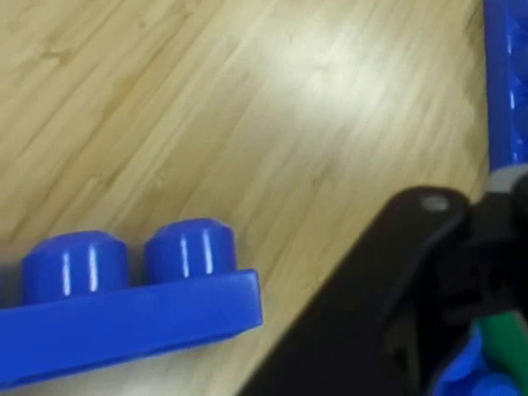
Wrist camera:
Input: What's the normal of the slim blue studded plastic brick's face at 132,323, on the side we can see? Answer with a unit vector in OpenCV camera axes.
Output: [0.35, -0.37, -0.86]
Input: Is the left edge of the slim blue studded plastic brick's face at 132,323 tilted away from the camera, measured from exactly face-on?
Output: no
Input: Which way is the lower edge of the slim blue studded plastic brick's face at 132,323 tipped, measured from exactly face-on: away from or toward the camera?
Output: toward
